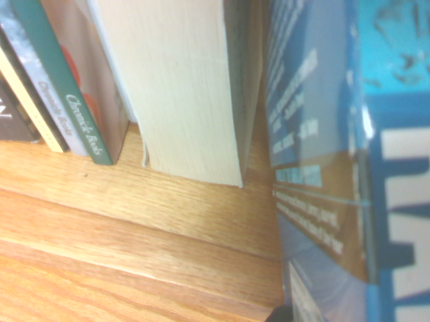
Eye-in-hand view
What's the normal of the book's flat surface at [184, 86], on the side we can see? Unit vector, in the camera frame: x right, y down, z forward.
x=-0.12, y=0.81, z=-0.58
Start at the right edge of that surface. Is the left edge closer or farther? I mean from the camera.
Farther
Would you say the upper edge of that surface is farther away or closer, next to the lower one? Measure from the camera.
Closer
